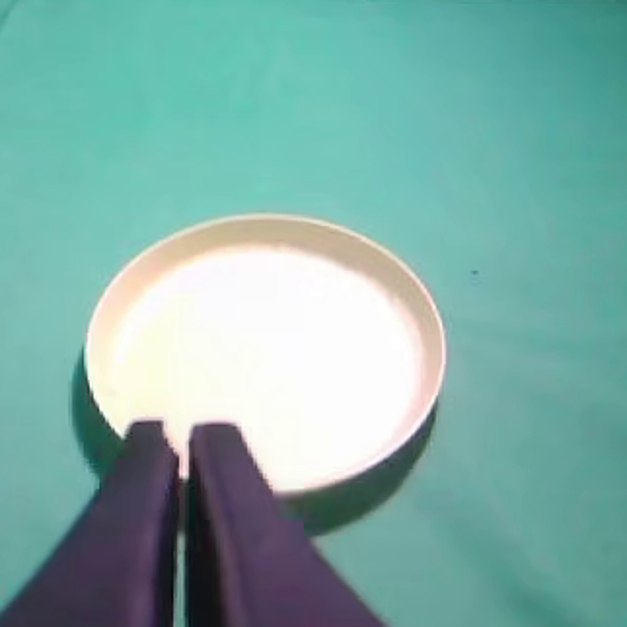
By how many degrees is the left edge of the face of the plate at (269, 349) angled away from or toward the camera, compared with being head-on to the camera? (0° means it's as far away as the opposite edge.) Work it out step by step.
Normal (right, down, forward): (-0.01, -0.65, -0.76)
Result: away by 3 degrees
